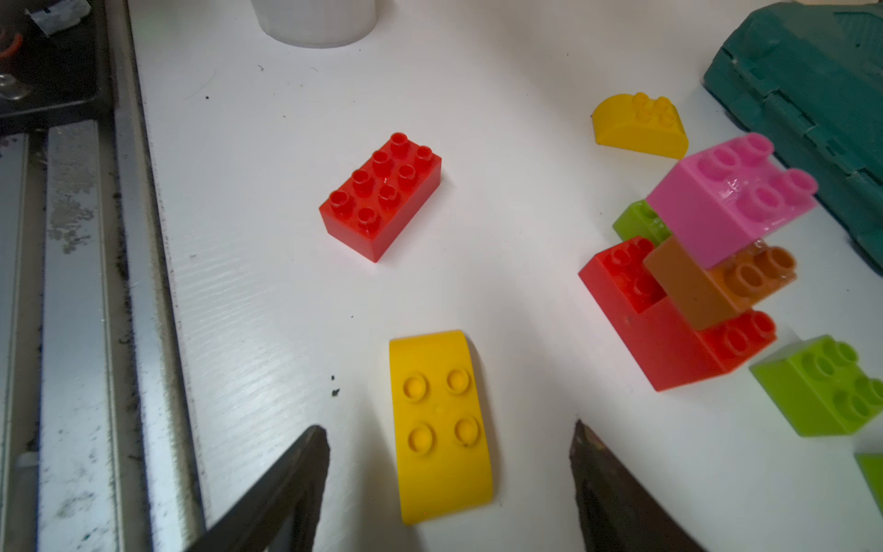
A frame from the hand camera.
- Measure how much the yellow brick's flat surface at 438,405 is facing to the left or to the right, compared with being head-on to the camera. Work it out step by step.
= Normal (right, down, forward): [0.09, -0.45, -0.89]
Result: 5 deg right
